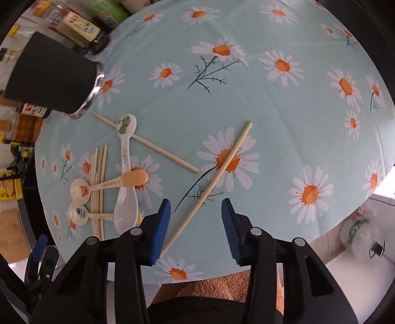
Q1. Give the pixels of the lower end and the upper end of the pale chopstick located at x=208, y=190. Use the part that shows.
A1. x=160, y=255 and x=251, y=122

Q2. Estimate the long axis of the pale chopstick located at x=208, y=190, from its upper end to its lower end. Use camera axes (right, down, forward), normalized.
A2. x=-0.53, y=0.84, z=0.13

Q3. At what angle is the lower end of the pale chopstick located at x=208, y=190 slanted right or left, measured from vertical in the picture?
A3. 35° left.

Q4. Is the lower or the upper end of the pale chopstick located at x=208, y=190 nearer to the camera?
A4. The upper end.

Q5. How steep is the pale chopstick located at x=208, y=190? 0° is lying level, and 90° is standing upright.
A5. 1°.

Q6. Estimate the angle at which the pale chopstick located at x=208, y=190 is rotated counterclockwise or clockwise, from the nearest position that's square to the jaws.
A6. 32° clockwise.

